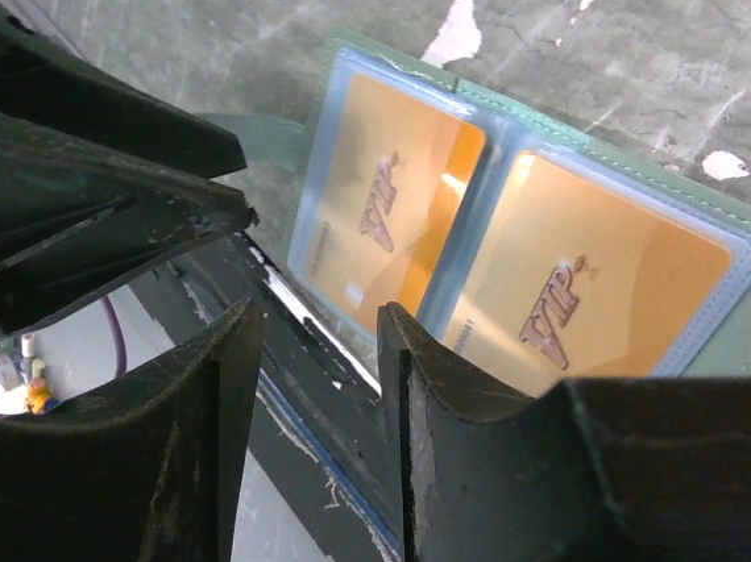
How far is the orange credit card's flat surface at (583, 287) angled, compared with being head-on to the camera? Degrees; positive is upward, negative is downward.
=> -18
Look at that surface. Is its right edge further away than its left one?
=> no
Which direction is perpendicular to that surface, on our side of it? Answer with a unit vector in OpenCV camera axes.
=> (-0.66, 0.27, -0.70)
